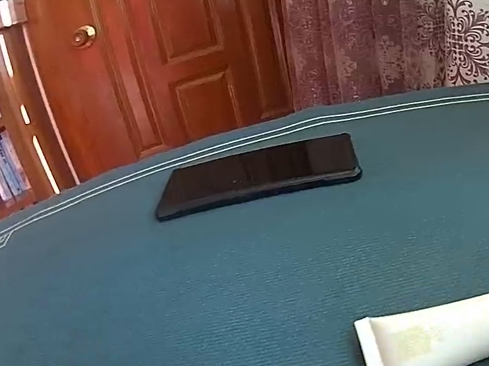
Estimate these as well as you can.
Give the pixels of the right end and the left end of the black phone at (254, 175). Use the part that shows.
(358, 155) and (152, 200)
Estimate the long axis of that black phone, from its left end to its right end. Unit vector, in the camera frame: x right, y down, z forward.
[0.96, -0.20, -0.18]
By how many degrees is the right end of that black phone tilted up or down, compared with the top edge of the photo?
12° up
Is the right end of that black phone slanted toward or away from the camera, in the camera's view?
toward
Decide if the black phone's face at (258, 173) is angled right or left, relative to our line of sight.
left
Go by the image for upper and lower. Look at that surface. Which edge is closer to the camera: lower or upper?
lower
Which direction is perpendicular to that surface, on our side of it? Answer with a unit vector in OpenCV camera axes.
[-0.26, -0.84, -0.48]
